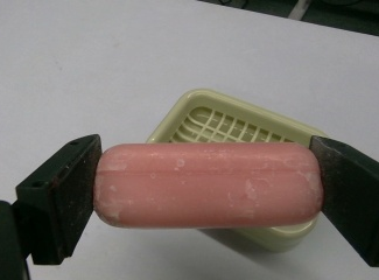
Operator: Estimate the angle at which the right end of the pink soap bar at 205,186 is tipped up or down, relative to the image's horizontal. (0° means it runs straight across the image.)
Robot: 2 degrees up
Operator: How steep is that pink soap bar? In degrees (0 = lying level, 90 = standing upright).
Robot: 4 degrees
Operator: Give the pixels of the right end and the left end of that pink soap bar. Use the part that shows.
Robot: 321,183 and 95,189
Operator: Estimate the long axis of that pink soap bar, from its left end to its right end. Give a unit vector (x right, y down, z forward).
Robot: (1.00, -0.02, 0.03)
